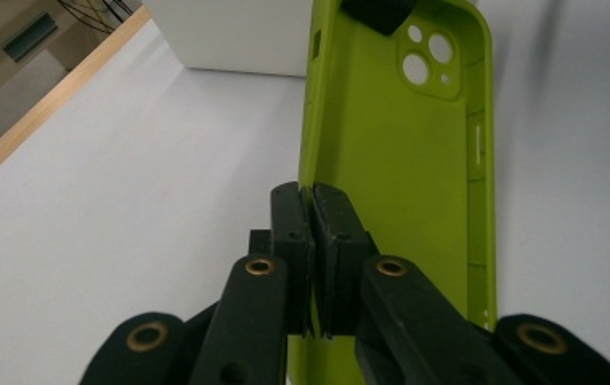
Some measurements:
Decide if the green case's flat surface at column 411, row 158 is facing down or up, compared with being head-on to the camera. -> Up
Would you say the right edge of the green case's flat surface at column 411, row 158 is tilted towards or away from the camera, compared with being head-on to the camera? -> Away
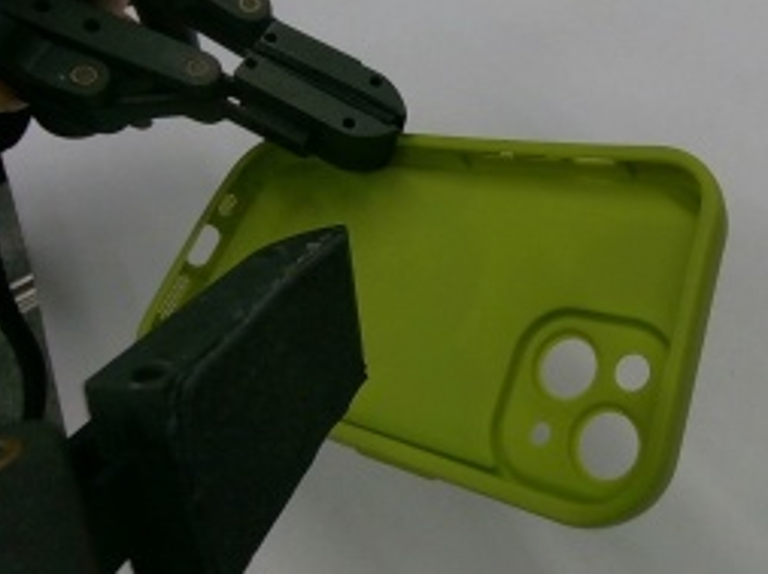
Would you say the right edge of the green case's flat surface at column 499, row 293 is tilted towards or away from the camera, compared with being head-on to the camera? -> Towards
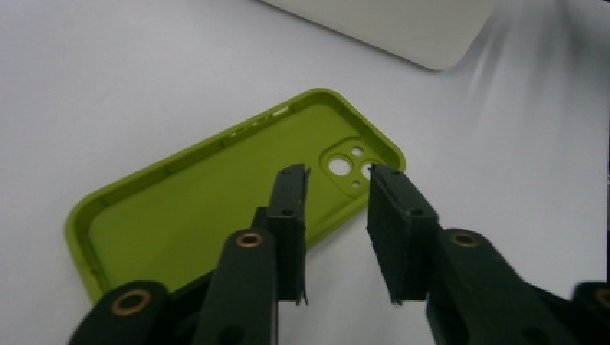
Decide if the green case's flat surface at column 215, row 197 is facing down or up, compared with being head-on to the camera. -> Up
